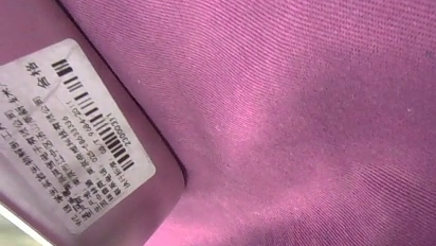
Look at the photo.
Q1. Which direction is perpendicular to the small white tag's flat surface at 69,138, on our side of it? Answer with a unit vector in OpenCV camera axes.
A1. [0.67, -0.02, -0.74]

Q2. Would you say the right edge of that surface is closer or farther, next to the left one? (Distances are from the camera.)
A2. Farther

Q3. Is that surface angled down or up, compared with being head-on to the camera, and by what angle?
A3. Up by 1°

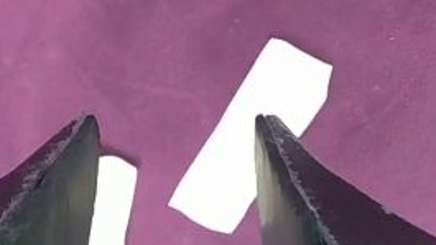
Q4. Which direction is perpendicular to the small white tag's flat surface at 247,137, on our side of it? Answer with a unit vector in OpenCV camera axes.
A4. [-0.16, 0.52, -0.84]

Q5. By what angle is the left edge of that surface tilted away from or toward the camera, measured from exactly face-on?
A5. Away by 8°

